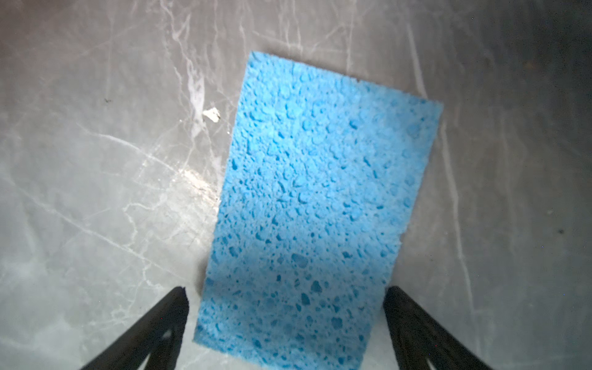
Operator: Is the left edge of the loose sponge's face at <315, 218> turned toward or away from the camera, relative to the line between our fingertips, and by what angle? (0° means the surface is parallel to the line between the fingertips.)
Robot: 5 degrees away
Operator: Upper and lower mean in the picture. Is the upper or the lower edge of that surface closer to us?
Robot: upper
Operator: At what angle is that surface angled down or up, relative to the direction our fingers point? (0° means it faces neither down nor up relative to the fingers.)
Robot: 20 degrees up
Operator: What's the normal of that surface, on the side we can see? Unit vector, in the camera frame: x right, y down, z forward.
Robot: x=-0.04, y=0.14, z=-0.99
